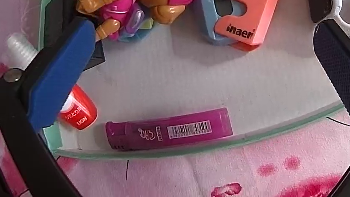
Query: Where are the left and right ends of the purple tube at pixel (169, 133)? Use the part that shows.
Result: (106, 138) and (231, 121)
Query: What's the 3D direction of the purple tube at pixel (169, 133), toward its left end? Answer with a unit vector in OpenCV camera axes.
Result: [-0.97, 0.20, 0.17]
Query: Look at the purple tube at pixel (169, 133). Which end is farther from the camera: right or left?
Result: The left end
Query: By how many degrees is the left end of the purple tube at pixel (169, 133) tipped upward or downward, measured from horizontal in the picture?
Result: Downward by 8°
